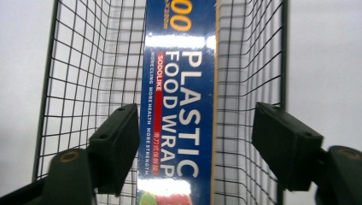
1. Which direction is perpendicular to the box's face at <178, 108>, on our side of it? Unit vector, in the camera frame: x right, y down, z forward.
[-0.11, -0.08, -0.99]
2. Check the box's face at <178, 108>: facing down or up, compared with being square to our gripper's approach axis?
up
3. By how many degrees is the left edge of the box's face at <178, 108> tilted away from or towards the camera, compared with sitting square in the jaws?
7° away
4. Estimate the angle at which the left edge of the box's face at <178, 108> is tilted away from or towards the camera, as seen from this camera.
7° away
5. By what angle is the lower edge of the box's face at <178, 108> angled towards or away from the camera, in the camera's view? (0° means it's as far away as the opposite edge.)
2° towards
